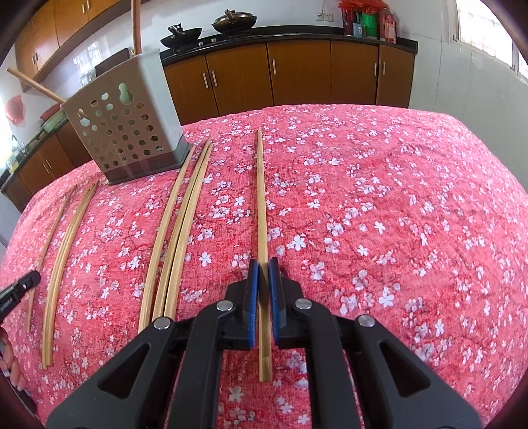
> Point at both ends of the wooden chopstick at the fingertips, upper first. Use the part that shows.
259,127 and 266,382
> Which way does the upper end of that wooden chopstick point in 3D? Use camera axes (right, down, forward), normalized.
x=-0.03, y=-0.76, z=0.65
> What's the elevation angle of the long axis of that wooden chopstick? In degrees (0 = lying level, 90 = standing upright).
0°
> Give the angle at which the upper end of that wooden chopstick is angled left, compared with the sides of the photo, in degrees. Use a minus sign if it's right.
2
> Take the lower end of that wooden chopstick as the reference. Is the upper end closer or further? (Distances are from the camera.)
Further
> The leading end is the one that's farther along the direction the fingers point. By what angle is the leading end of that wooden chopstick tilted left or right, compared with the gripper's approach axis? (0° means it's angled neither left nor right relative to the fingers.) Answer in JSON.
{"direction": "left", "degrees": 2}
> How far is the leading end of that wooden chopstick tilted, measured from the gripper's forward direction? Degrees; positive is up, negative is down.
34
